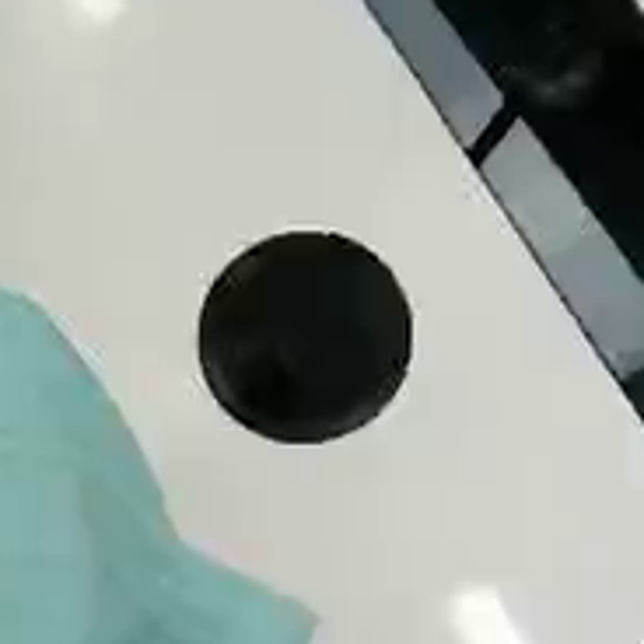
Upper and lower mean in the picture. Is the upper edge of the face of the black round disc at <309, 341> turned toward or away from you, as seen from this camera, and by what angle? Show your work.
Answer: Normal (right, down, forward): [0.24, -0.30, -0.92]
Result: away by 17 deg
